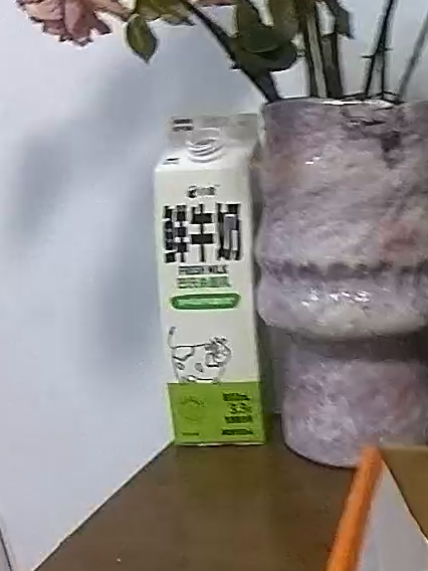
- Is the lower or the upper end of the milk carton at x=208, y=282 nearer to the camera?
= The upper end.
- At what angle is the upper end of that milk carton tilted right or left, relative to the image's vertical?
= 4 deg left.
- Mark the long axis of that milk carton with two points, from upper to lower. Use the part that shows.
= x=204, y=117 and x=225, y=447
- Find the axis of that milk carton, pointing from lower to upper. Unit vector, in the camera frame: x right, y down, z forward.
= (-0.08, -0.98, -0.17)
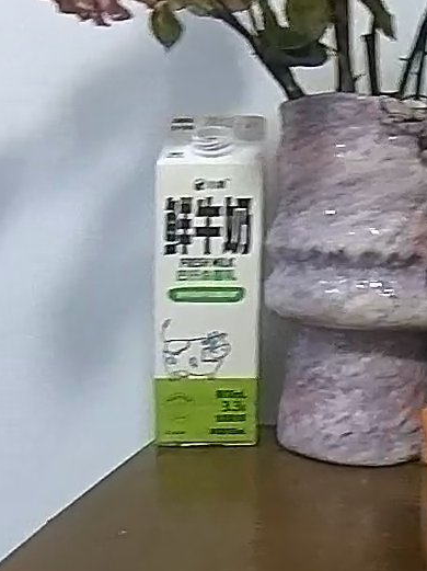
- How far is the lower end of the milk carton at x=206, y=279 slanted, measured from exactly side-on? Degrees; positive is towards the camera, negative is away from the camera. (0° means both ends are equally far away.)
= -4
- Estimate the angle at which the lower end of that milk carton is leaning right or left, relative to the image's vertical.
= 2 deg left.
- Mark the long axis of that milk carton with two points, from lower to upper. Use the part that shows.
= x=202, y=444 and x=216, y=115
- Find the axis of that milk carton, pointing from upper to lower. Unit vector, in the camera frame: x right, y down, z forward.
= (-0.03, 1.00, 0.07)
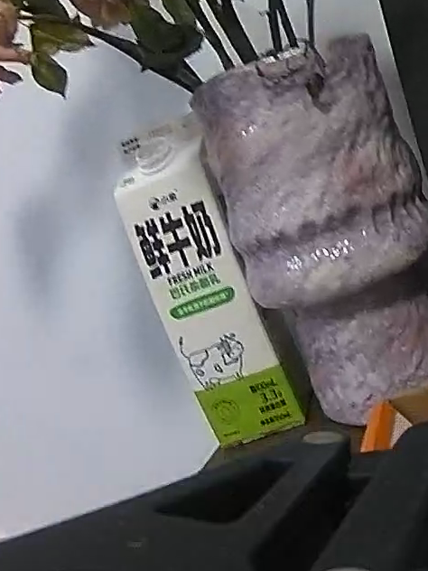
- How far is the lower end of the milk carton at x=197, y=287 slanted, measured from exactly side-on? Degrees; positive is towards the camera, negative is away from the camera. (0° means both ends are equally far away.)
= -8
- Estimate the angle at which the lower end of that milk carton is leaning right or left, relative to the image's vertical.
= 21 deg right.
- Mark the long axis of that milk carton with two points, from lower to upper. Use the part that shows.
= x=262, y=440 and x=145, y=130
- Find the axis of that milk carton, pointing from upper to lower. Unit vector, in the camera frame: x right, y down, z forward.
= (0.36, 0.93, 0.13)
